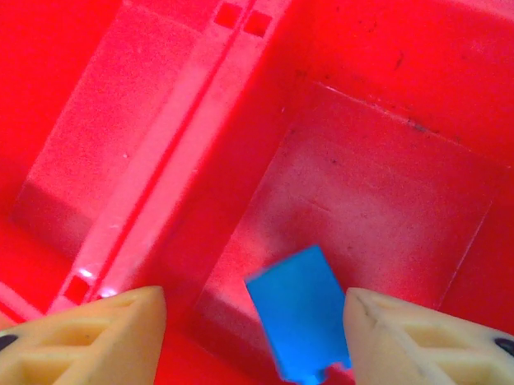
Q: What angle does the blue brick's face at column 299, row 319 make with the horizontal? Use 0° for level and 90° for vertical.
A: 4°
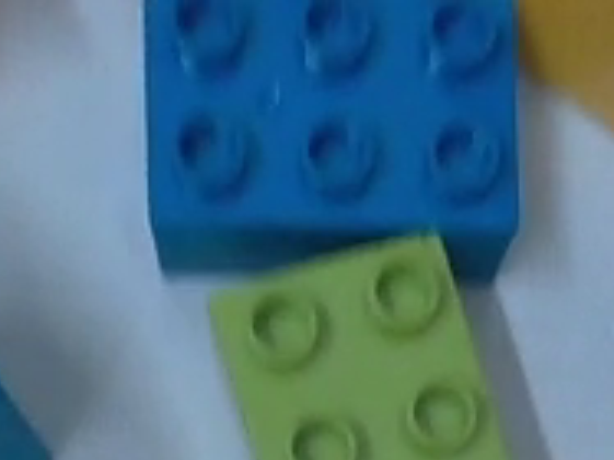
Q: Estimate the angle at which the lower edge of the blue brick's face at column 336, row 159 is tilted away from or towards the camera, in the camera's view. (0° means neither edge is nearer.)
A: Towards by 26°
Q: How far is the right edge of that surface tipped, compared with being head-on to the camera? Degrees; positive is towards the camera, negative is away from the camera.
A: -5
